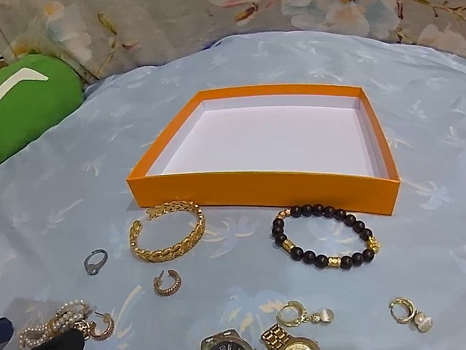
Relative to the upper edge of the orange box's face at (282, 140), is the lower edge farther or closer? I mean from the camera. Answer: Closer.
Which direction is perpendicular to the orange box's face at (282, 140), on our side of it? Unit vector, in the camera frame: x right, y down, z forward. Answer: x=-0.17, y=-0.81, z=-0.56
